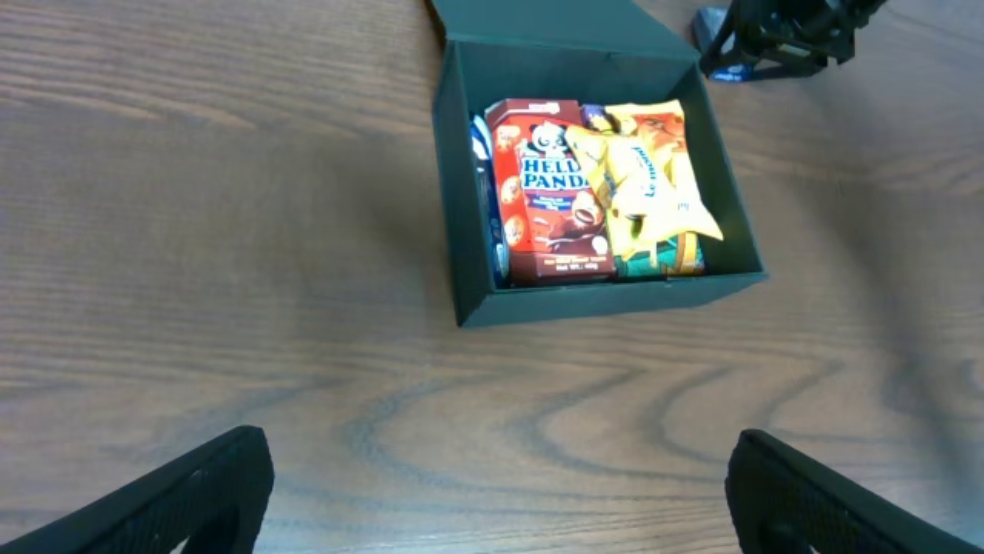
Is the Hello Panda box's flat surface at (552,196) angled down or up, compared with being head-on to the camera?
up

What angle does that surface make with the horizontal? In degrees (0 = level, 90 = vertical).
3°

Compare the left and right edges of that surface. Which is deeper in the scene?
right

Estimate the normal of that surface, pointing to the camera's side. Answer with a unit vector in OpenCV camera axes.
[0.19, -0.32, -0.93]

